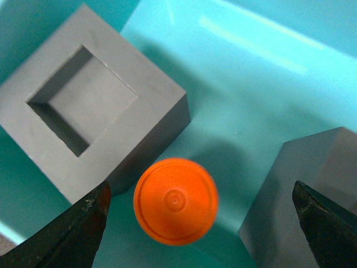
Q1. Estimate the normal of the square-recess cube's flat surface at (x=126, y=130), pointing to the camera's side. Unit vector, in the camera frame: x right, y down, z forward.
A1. (-0.11, -0.16, -0.98)

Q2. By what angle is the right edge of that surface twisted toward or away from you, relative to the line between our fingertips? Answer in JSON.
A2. {"direction": "toward", "degrees": 7}

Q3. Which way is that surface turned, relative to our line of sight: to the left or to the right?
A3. left

